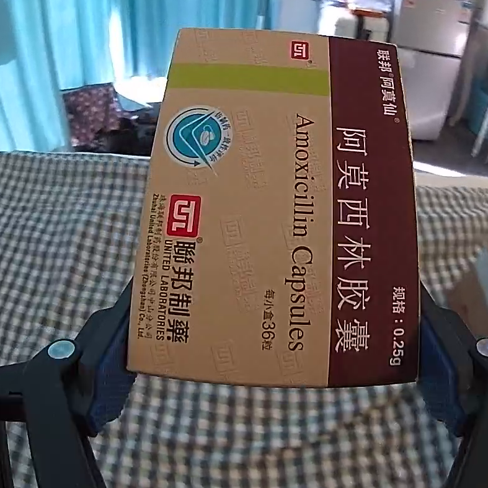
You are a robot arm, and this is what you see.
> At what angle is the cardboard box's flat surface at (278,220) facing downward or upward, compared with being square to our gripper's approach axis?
37° upward
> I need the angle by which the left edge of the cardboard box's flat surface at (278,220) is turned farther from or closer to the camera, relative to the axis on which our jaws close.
4° closer to the camera
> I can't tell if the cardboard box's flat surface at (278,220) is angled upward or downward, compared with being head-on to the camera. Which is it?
upward
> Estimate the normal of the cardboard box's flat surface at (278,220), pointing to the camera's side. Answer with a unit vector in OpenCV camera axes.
x=0.00, y=-0.19, z=-0.98
